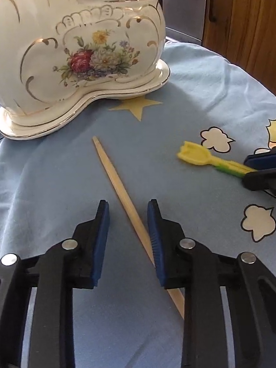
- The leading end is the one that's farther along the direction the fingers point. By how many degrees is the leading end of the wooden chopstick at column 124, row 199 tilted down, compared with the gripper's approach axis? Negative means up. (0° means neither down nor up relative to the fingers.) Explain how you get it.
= Ends: upper column 94, row 136; lower column 156, row 261
Axis, lower to upper (right, down, forward): (-0.44, -0.78, 0.45)
Fingers: (-0.06, -0.38, 0.92)
Result: -36
